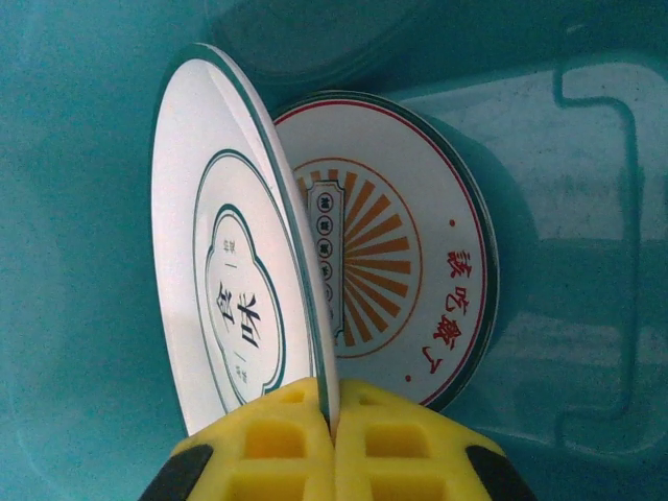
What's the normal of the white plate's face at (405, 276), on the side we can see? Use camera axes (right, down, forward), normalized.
x=-0.57, y=0.10, z=-0.82
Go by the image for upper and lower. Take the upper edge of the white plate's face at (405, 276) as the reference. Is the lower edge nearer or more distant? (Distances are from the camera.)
more distant
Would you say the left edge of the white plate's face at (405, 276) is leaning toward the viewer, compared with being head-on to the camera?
no
